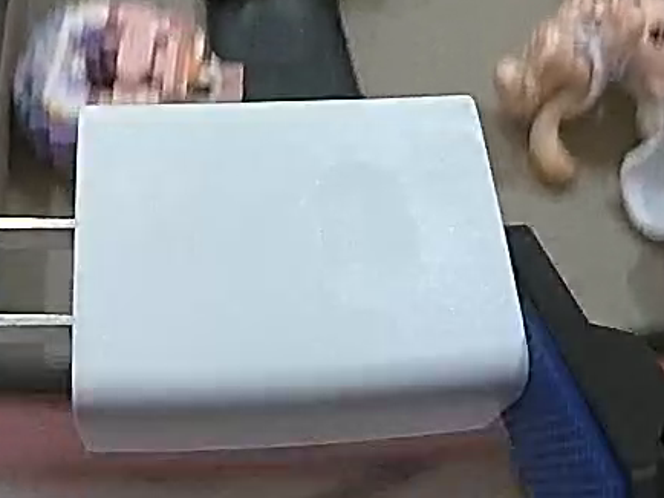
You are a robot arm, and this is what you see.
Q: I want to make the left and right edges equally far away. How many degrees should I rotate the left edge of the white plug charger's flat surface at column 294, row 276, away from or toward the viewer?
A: Turn it away from the viewer by 5 degrees
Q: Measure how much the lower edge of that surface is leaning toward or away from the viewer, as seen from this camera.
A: Toward by 21 degrees
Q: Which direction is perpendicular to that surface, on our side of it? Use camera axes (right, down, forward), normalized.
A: (0.12, -0.39, -0.91)
